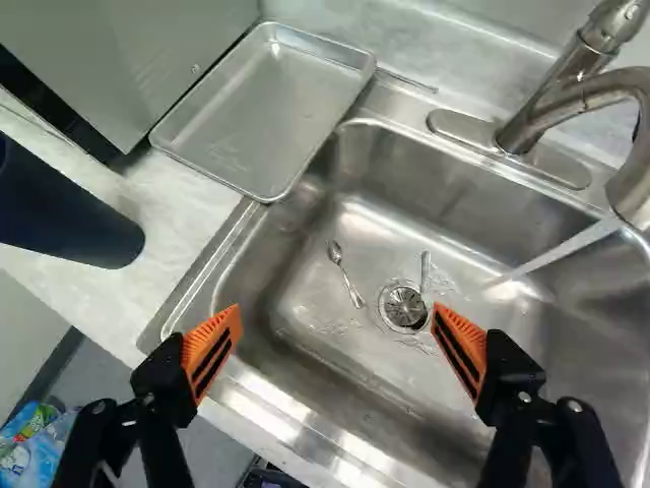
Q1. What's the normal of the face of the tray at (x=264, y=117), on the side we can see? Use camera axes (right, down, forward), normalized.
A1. (-0.03, -0.35, -0.94)

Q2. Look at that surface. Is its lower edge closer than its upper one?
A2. yes

